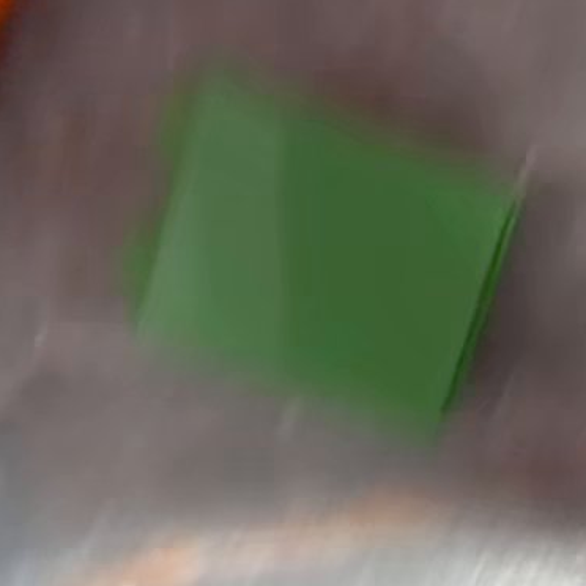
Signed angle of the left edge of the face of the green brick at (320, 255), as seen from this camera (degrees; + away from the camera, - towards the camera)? 17
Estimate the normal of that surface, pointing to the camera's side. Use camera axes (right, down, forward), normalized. (-0.31, 0.10, -0.95)
